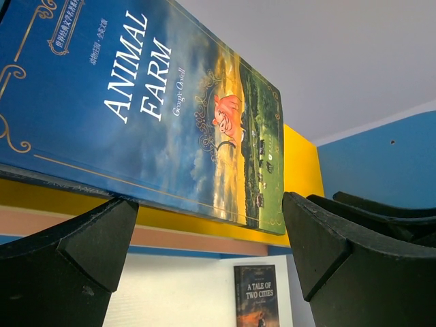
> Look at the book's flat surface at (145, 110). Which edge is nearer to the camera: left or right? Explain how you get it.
Normal (right, down, forward): (0.70, -0.20, -0.68)
Result: Left.
